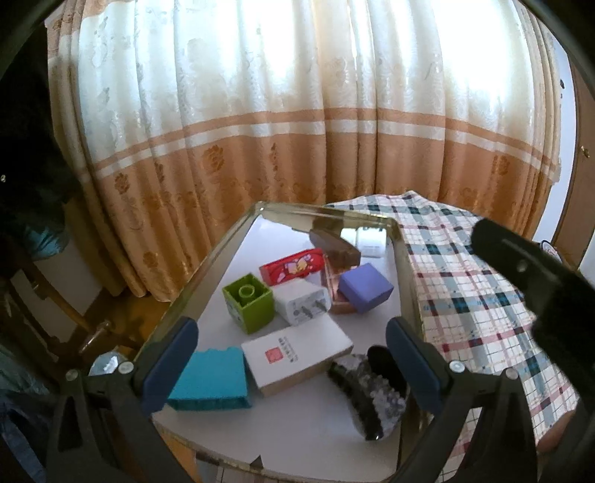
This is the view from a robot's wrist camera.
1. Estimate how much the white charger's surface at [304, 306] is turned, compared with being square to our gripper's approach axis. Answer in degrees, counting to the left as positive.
-22
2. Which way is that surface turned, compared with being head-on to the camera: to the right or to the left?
To the right.
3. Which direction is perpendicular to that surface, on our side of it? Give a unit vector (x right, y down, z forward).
x=0.41, y=0.01, z=-0.91
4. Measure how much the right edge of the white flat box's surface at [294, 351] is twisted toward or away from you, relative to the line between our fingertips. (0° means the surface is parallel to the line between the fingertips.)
2° toward me.
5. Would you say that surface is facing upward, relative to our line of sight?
Yes.
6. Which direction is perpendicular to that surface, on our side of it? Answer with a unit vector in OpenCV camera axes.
x=-0.01, y=-0.83, z=-0.55
